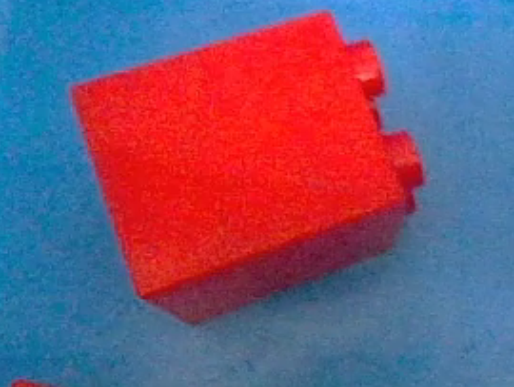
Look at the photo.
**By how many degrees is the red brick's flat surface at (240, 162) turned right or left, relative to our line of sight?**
Left by 8°

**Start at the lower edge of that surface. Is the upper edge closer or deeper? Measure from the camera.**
Deeper

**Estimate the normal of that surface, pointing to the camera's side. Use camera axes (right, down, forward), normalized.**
x=-0.12, y=-0.27, z=-0.96

